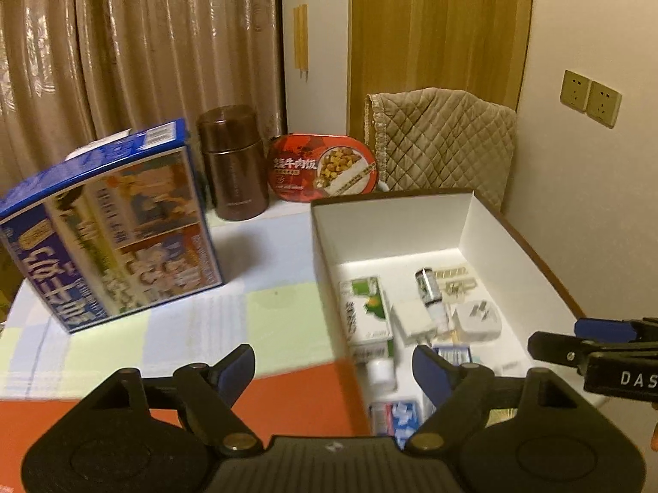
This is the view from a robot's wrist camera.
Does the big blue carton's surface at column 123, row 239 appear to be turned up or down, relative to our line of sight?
down
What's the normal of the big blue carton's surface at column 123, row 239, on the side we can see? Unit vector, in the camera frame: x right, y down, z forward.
[0.41, 0.59, -0.69]
